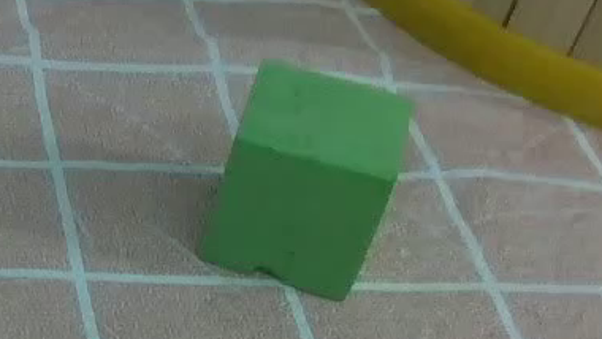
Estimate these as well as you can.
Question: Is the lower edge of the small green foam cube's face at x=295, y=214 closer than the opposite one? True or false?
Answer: false

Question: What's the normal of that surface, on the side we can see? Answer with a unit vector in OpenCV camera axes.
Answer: (-0.14, 0.50, -0.85)

